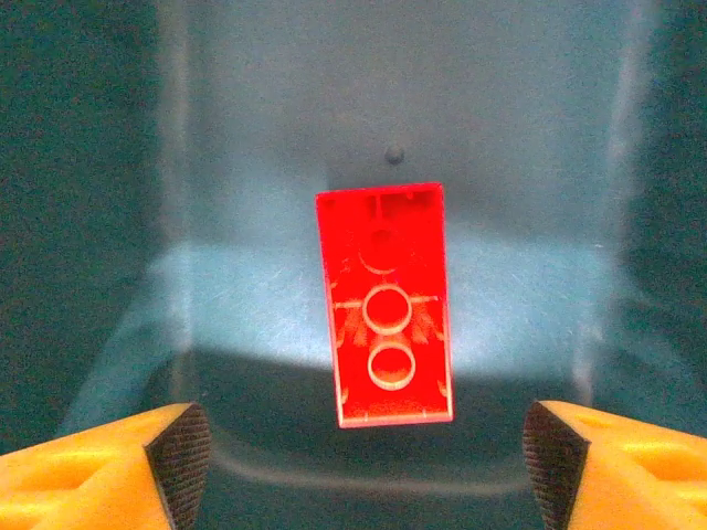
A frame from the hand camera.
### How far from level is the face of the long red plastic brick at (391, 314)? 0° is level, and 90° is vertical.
1 deg

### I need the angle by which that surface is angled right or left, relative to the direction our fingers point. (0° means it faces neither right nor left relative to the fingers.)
0 deg

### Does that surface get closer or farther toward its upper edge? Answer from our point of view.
closer

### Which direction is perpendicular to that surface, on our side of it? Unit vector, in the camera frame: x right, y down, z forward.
x=-0.02, y=0.17, z=-0.98

